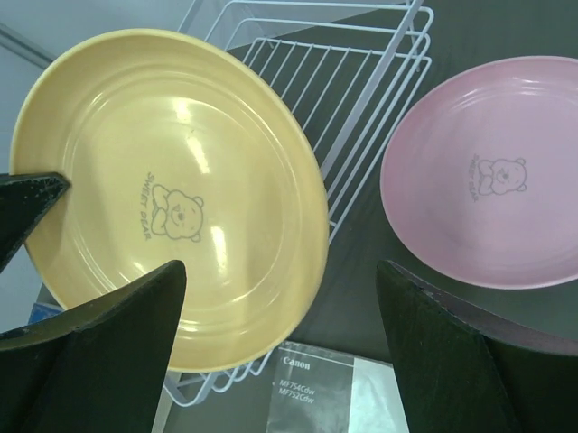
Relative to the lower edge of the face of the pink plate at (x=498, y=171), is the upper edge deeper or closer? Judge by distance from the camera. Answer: Deeper
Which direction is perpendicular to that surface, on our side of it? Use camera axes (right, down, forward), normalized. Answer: (-0.54, -0.28, -0.80)
